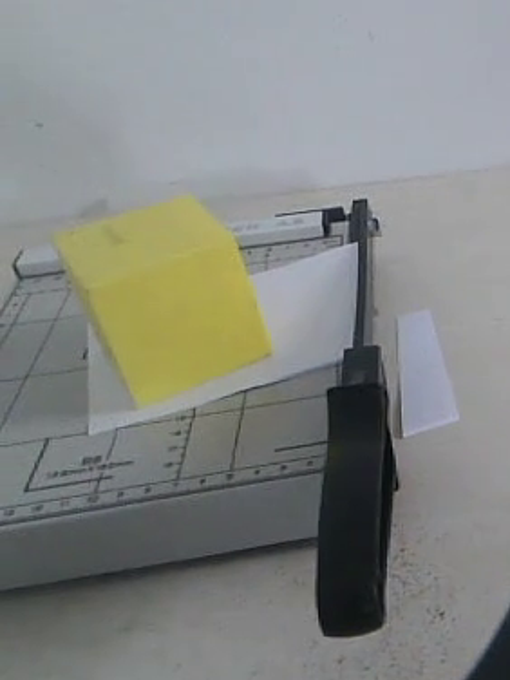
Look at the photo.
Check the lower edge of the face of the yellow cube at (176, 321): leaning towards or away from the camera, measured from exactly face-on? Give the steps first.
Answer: Normal (right, down, forward): x=0.35, y=0.42, z=-0.84
Result: Away
